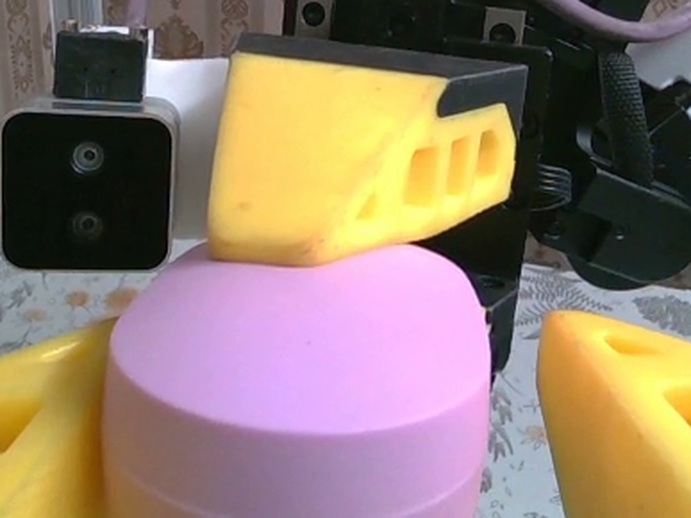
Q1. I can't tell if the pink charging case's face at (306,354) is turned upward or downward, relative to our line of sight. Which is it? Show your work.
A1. Normal (right, down, forward): [0.10, -0.89, -0.45]
Result: up

